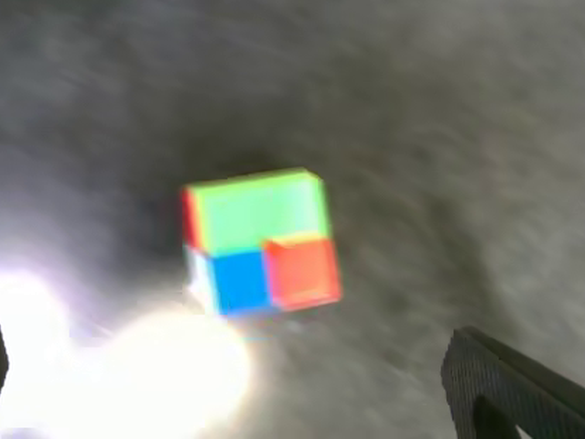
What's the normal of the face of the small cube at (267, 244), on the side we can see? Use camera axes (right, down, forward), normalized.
[0.33, 0.01, -0.94]
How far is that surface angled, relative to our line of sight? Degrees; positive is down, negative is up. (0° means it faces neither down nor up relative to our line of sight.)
4
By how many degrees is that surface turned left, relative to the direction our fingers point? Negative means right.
-13
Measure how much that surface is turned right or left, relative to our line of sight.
16° right.
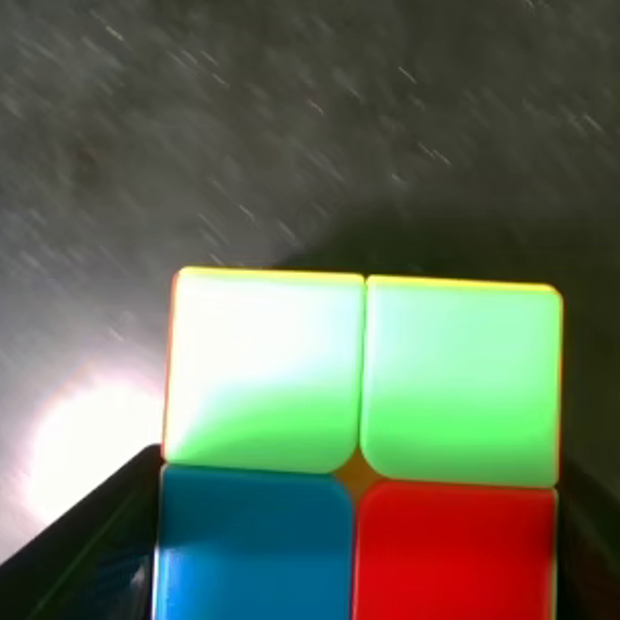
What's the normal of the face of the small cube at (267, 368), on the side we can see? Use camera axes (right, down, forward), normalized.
[-0.10, -0.05, -0.99]
